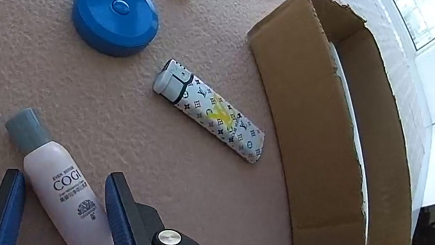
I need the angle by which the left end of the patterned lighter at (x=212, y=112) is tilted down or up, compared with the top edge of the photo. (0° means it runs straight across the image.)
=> 39° up
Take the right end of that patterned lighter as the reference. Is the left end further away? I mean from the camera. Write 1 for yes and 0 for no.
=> 0
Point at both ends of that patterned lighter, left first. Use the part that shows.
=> (x=160, y=71) and (x=262, y=155)
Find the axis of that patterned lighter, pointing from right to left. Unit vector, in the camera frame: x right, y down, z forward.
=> [-0.71, -0.56, -0.43]
